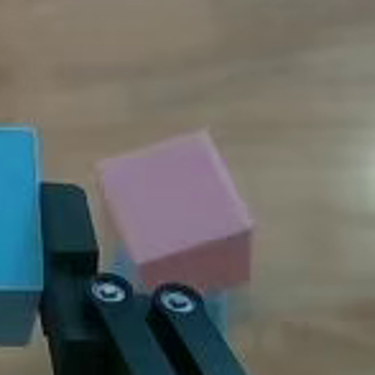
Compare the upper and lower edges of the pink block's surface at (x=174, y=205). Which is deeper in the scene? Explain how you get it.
Normal (right, down, forward): [-0.02, -0.52, -0.85]
Result: the upper edge
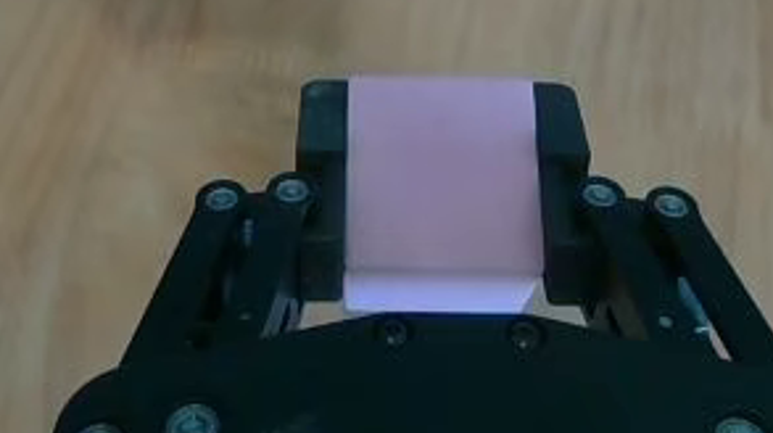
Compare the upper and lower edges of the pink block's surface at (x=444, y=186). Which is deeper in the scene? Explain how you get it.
Normal (right, down, forward): [0.07, -0.29, -0.95]
Result: the upper edge
